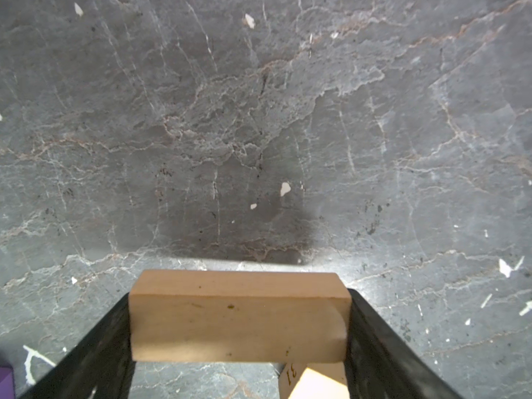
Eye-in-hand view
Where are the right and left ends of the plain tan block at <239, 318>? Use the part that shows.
<354, 318> and <124, 318>

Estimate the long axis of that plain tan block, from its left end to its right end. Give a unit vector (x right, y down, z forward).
x=1.00, y=0.00, z=0.10

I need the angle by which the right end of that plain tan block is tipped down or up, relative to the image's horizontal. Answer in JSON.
{"direction": "none", "degrees": 0}

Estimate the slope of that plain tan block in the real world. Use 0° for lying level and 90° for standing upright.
1°

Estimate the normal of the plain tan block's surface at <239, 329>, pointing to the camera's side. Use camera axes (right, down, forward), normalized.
x=0.10, y=0.27, z=-0.96

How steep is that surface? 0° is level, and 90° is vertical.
1°

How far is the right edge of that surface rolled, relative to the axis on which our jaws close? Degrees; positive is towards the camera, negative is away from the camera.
1

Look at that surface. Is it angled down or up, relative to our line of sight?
Down

